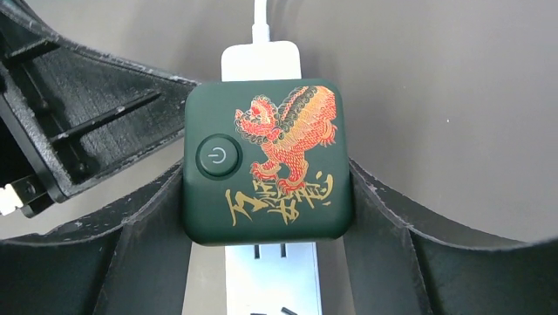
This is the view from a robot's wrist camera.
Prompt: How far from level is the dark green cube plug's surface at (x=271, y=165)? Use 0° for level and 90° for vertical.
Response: 20 degrees.

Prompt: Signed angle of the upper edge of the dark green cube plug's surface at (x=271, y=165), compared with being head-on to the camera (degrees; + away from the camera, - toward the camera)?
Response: 6

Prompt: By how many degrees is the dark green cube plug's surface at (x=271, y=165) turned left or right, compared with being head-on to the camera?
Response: Left by 1 degree.

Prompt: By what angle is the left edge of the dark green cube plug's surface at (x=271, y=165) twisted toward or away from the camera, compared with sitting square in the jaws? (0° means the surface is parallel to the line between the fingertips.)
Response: Away by 1 degree.

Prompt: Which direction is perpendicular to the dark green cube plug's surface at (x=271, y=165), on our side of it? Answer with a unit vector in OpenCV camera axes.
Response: (0.00, -0.12, -0.99)

